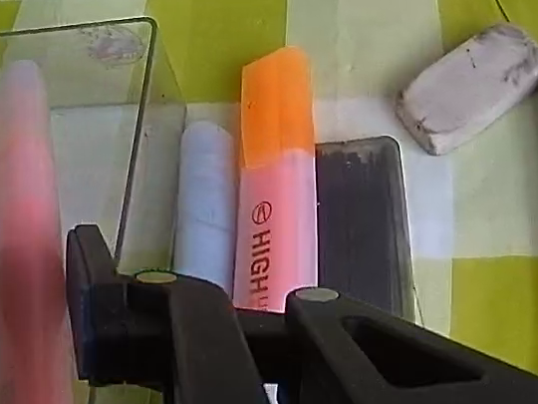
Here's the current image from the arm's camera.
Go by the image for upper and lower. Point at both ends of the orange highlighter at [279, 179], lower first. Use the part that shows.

[277, 310] and [276, 47]

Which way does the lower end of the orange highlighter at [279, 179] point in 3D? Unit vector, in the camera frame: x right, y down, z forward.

x=0.00, y=0.90, z=-0.43

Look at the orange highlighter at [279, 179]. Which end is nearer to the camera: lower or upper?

The lower end.

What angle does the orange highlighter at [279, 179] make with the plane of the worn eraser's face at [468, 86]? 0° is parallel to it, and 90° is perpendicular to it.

0 deg.

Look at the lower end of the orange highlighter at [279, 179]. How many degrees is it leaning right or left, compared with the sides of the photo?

0 deg.

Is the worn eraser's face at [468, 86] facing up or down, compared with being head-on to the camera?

Up.

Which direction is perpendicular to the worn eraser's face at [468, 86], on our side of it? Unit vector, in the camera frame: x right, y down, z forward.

x=-0.13, y=-0.42, z=-0.90

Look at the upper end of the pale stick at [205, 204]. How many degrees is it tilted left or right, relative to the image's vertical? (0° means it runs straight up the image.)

Right by 2 deg.

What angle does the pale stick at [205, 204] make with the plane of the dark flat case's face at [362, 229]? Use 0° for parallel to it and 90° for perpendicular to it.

2 deg.

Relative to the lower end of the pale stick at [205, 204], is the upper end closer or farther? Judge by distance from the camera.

Farther.

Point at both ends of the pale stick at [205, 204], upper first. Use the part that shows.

[206, 119] and [201, 290]

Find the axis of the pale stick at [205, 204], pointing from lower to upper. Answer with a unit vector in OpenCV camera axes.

x=-0.03, y=-0.86, z=0.51

